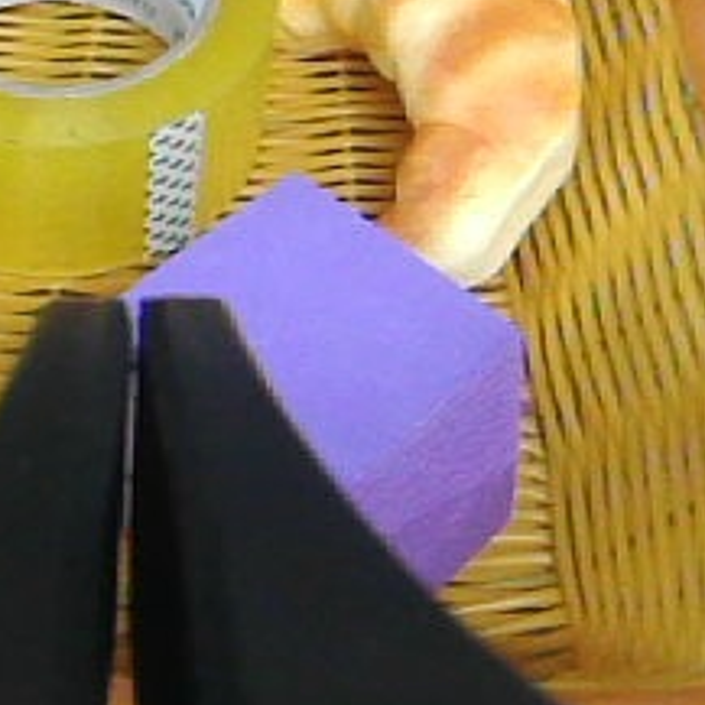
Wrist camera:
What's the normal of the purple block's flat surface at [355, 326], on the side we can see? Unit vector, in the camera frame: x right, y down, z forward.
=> x=-0.01, y=-0.64, z=-0.77
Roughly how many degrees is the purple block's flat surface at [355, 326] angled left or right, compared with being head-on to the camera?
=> Left by 1°
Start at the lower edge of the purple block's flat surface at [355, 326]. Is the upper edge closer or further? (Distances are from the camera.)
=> Further
